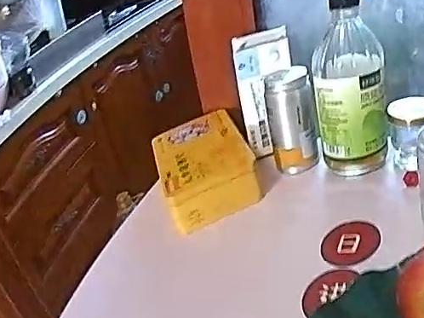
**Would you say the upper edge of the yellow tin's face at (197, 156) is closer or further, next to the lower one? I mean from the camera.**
Further.

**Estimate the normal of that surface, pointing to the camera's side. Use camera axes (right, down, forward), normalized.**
[-0.28, -0.86, -0.43]

